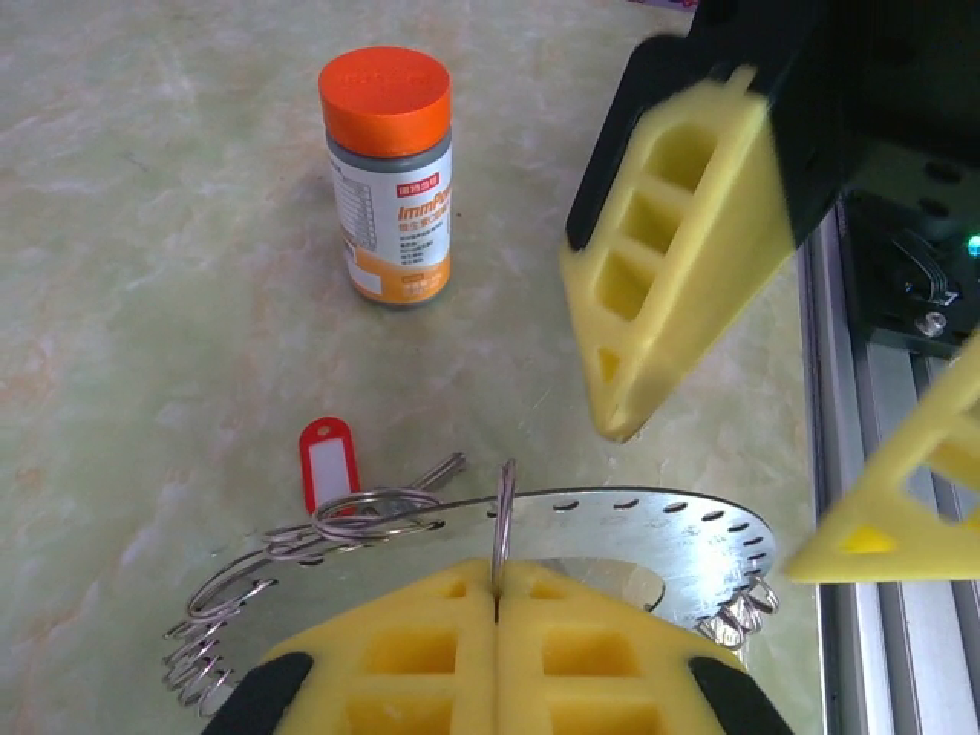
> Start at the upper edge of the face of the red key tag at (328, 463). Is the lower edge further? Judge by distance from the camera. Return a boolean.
false
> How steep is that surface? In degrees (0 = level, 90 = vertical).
4°
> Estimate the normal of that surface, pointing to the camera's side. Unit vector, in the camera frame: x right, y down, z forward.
(0.00, -0.60, -0.80)
